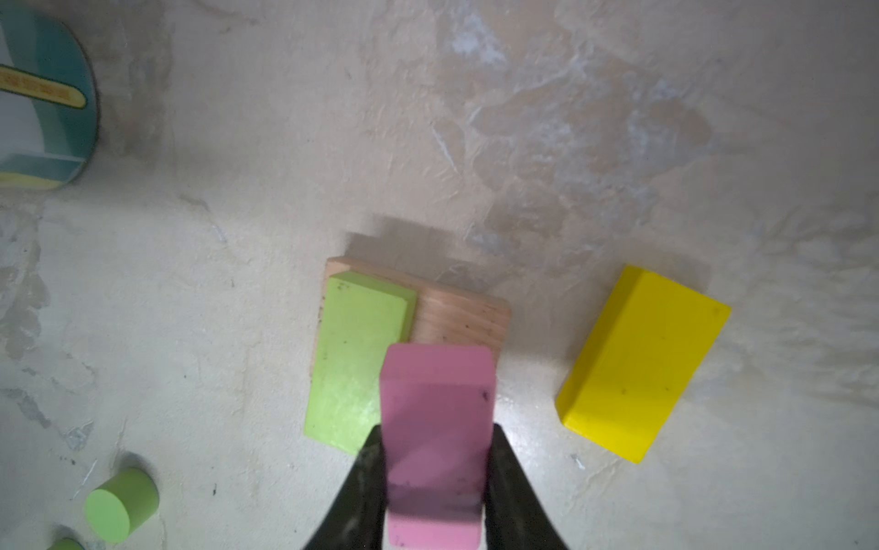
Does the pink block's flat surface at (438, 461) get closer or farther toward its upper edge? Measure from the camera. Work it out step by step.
Normal (right, down, forward): x=-0.03, y=0.28, z=-0.96
Result: Closer.
